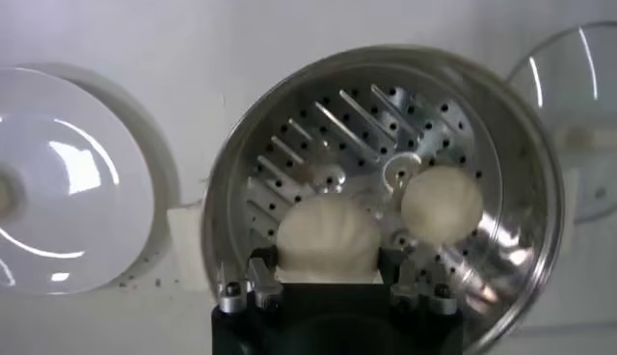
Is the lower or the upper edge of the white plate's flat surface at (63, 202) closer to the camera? the upper edge
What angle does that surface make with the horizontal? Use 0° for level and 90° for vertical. 2 degrees
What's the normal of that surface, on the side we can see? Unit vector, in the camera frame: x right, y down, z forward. (0.00, 0.23, -0.97)
